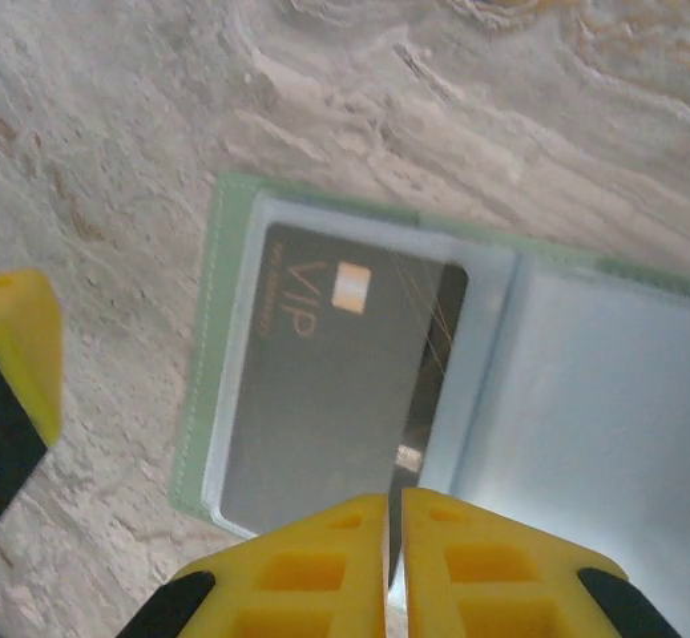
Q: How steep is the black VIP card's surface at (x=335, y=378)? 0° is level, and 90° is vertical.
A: 0 degrees
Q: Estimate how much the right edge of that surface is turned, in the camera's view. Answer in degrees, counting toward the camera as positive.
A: 28
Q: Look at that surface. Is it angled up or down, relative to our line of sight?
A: Down
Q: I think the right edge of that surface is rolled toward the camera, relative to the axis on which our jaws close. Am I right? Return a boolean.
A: True
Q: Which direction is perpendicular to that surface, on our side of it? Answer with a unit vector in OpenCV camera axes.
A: [-0.45, 0.07, -0.89]
